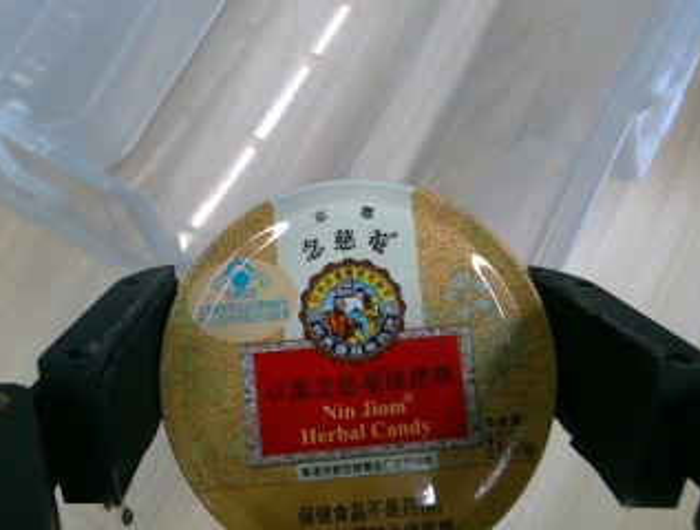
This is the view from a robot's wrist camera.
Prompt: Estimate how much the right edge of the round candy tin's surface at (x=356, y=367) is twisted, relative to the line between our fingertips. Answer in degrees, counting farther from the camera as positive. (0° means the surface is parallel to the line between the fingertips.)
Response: -1

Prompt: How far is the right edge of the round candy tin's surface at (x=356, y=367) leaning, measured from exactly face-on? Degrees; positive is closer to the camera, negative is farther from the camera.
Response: -5

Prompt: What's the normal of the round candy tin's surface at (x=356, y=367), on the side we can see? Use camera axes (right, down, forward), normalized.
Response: [0.08, -0.05, -1.00]

